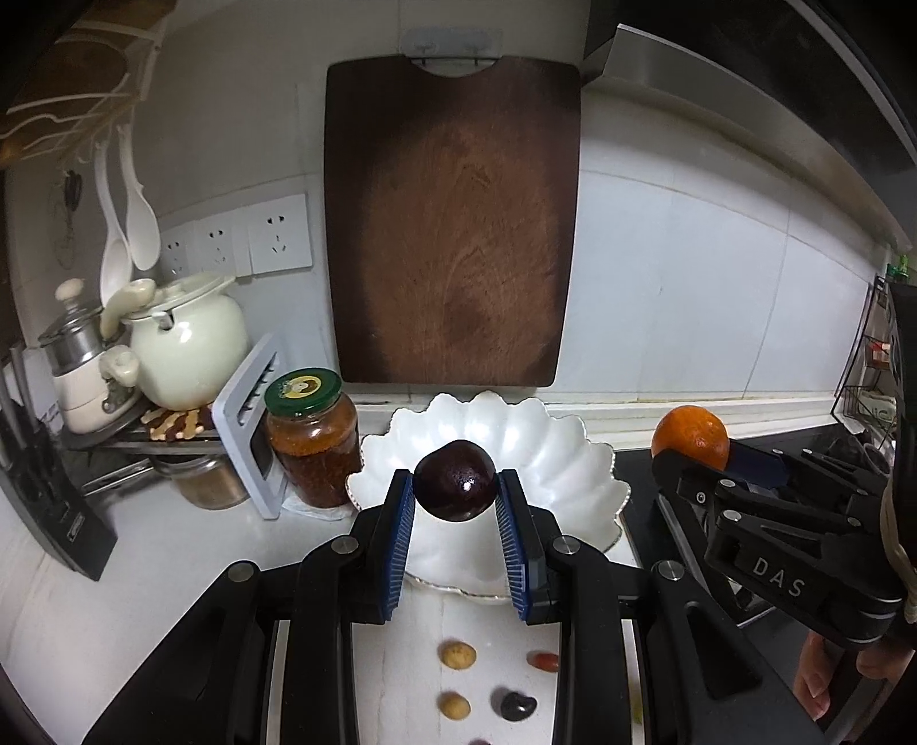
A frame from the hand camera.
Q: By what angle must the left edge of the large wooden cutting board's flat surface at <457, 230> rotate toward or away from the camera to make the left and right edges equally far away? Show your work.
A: Normal (right, down, forward): x=0.00, y=0.48, z=-0.88
Result: 0 degrees
